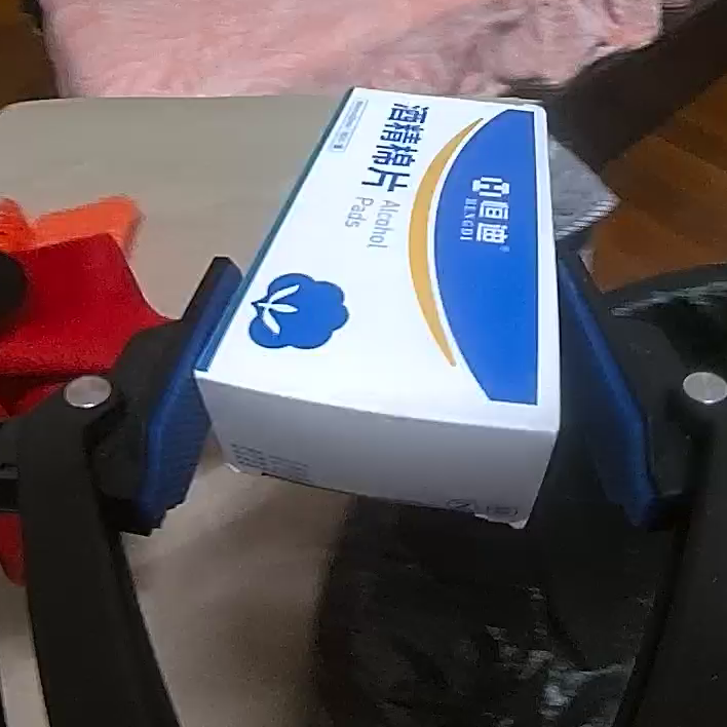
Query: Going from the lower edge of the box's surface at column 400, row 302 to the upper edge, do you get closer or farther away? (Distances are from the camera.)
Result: farther away
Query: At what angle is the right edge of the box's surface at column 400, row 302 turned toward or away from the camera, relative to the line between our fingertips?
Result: 1° away
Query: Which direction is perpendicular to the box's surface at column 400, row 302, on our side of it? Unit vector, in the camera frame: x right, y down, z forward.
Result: x=-0.01, y=-0.59, z=-0.81
